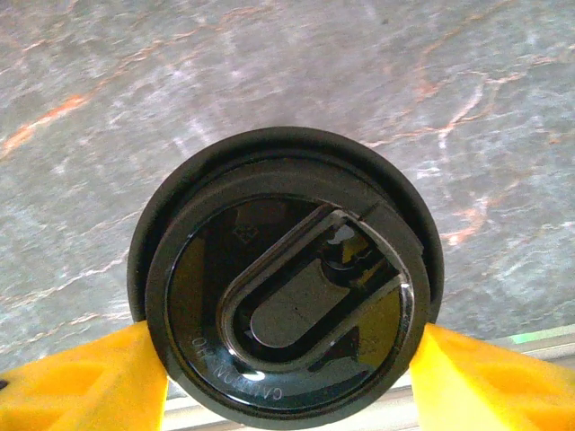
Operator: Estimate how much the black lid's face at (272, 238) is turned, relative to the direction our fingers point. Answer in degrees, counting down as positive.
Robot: -14
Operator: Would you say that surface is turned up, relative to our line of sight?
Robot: No
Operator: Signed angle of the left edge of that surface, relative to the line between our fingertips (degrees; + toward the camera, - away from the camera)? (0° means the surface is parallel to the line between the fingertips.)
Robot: 1
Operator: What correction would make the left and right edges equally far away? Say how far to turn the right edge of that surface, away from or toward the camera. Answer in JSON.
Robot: {"turn": "away", "degrees": 2}
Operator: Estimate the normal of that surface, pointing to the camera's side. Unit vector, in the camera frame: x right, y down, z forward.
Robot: x=0.00, y=0.21, z=-0.98
